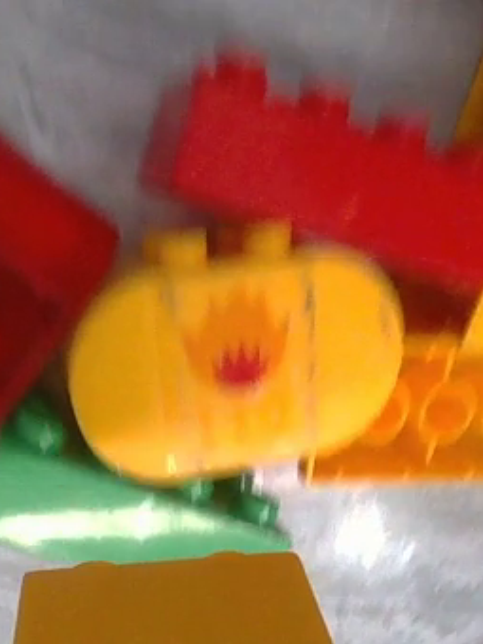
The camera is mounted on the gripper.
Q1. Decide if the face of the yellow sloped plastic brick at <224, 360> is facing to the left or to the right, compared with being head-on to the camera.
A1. Right

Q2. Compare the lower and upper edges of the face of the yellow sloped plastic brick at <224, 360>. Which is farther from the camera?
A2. Lower

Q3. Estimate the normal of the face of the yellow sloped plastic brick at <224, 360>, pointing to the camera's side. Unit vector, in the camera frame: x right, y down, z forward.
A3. (0.30, 0.18, -0.94)

